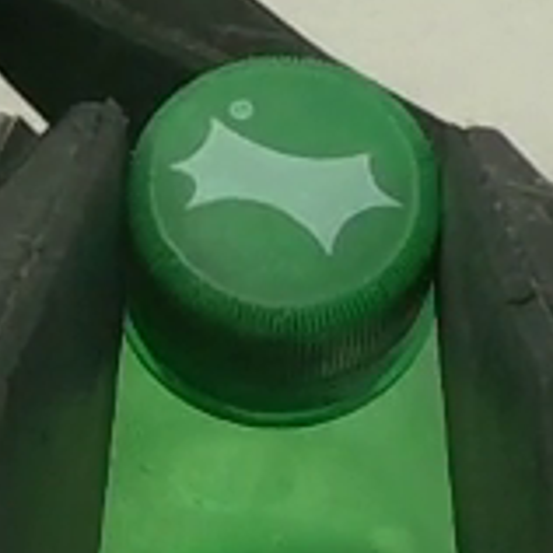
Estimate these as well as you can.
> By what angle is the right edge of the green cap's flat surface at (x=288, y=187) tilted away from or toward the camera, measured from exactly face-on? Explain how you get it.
Normal (right, down, forward): [0.00, -0.43, -0.90]
Result: Away by 1 deg.
